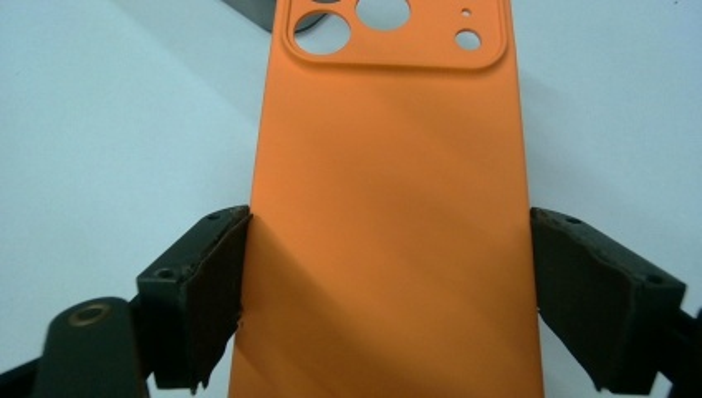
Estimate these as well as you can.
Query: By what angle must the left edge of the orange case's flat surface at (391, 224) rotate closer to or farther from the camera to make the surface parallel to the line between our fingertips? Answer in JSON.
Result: {"turn": "closer", "degrees": 2}
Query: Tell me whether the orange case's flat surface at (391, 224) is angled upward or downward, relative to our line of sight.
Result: Up
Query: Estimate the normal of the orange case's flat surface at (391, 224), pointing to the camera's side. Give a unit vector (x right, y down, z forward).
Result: (-0.03, -0.23, -0.97)
